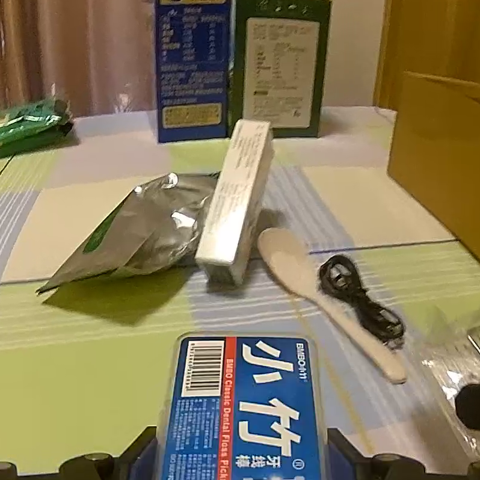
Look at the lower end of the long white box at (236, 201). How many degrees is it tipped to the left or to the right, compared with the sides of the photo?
15 degrees left.

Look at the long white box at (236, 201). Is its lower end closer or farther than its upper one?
Closer.

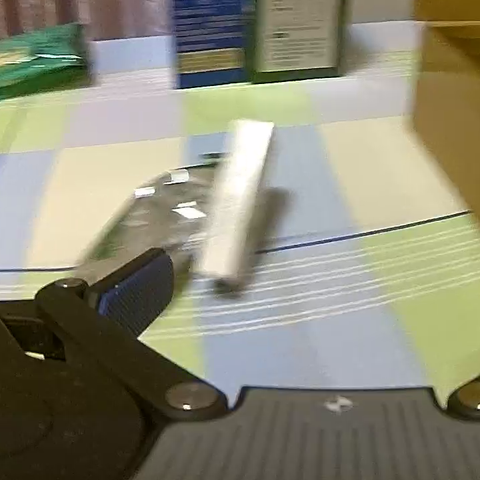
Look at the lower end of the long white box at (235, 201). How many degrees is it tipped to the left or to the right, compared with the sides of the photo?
10 degrees left.

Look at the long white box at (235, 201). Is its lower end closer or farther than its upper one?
Closer.

